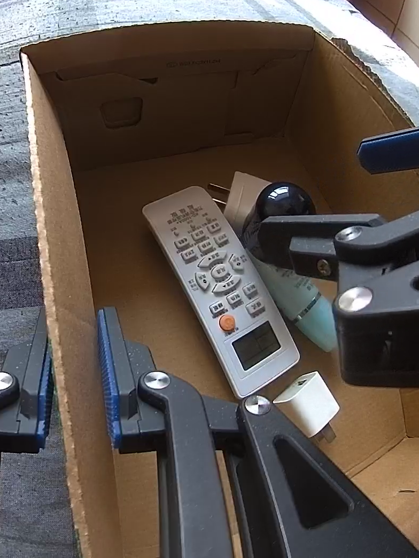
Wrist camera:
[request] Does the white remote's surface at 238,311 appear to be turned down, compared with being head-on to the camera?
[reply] no
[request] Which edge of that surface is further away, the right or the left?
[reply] right
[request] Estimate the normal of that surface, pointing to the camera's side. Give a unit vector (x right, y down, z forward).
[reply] [0.26, -0.30, -0.92]
